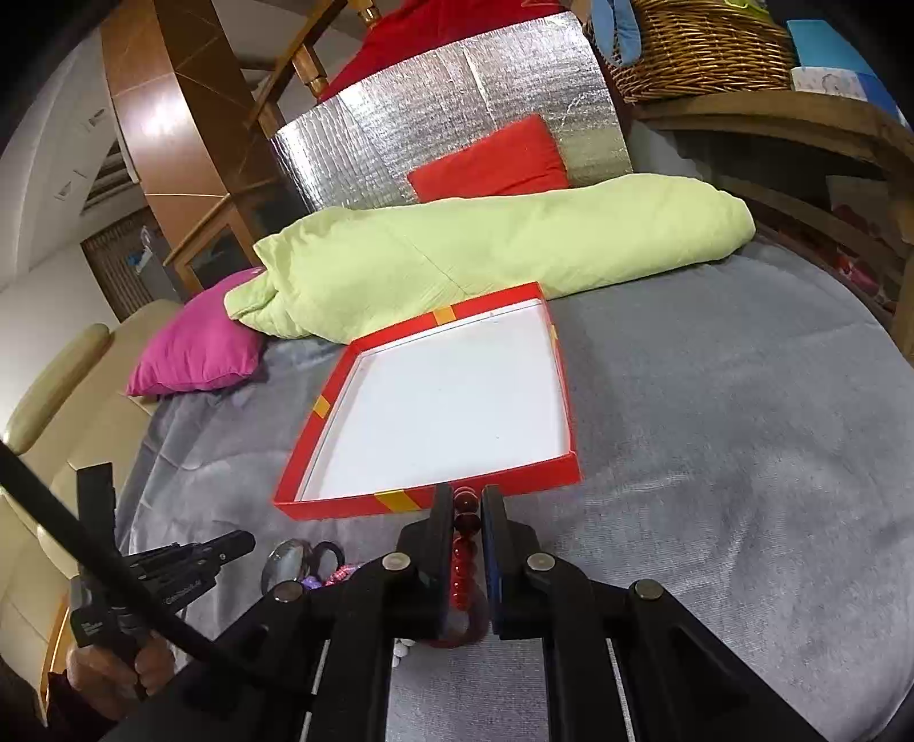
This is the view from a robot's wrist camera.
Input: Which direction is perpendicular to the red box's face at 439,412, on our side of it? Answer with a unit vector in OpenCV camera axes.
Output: x=-0.38, y=-0.76, z=-0.53
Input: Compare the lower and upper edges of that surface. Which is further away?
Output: Upper
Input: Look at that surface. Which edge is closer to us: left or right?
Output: Right
